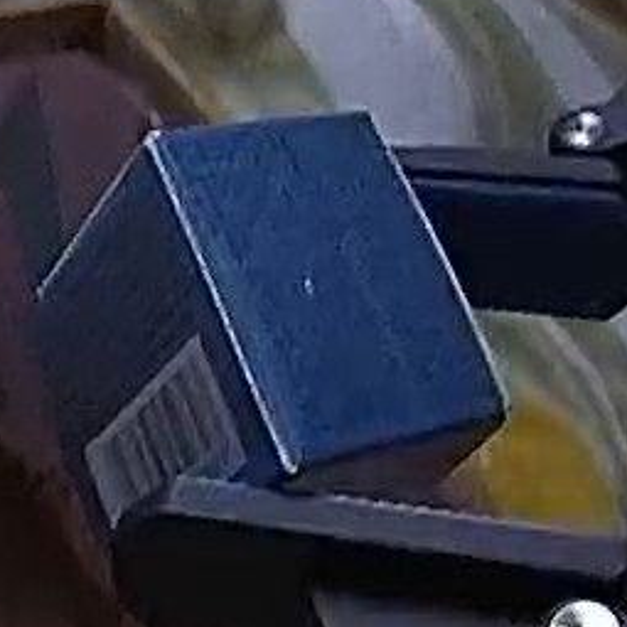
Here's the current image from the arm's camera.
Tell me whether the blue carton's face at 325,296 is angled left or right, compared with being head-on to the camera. Right.
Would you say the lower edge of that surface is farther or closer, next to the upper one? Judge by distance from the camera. Closer.
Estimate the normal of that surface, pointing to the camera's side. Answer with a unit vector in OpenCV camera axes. (0.54, -0.47, -0.70)
